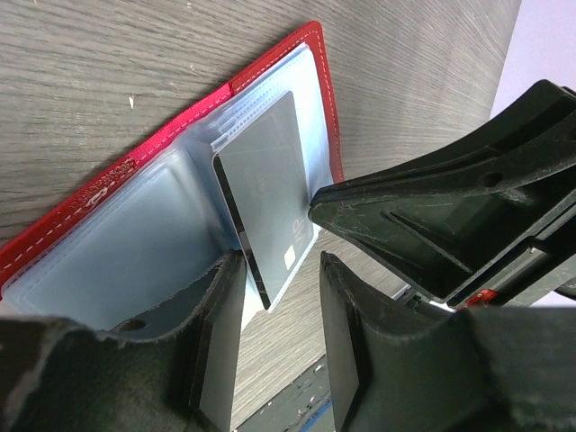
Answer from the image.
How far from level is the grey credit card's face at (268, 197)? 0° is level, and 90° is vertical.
6 degrees.

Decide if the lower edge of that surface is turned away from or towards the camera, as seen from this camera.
Away.

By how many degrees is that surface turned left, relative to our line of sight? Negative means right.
-56

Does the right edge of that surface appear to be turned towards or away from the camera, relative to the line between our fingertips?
Away.

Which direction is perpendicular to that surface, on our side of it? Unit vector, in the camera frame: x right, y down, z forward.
x=0.84, y=0.21, z=-0.50

